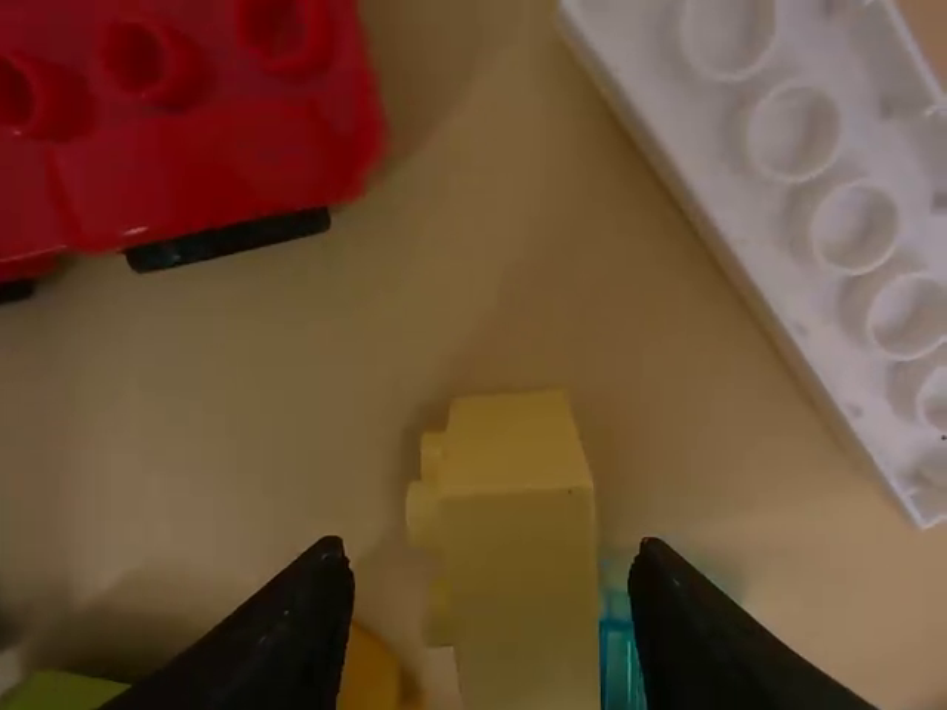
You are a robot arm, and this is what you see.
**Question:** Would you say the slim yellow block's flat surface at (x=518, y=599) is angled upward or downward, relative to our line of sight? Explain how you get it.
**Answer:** Normal (right, down, forward): x=-0.06, y=0.25, z=-0.97
Result: downward

